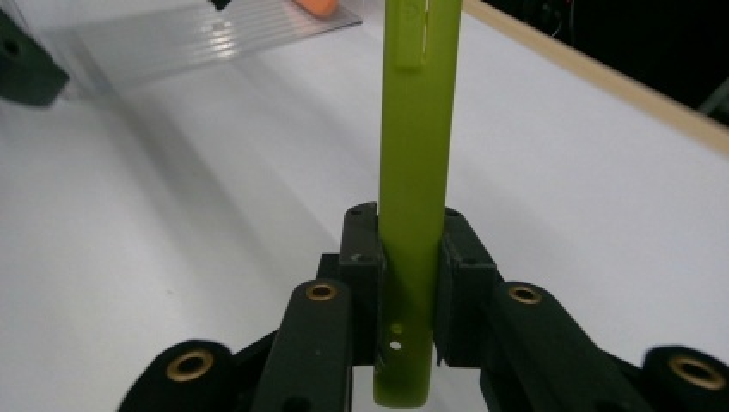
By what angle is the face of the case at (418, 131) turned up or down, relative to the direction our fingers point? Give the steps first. Normal (right, down, forward): (-0.07, 0.30, -0.95)
Fingers: (-0.01, -0.31, 0.95)
Result: 0°
